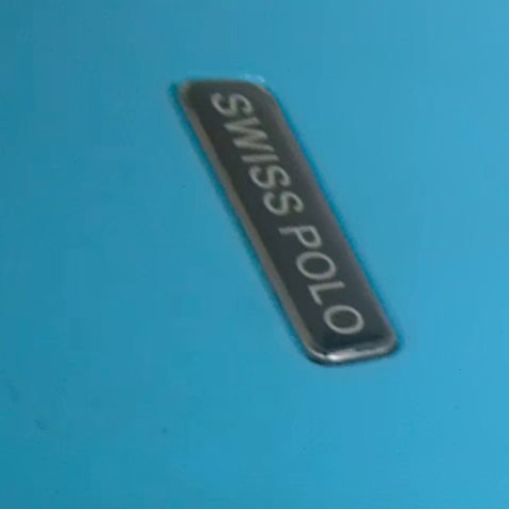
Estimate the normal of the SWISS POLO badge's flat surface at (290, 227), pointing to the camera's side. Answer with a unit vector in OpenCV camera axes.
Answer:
[-0.06, -0.67, -0.74]
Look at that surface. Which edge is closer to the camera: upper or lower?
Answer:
Lower.
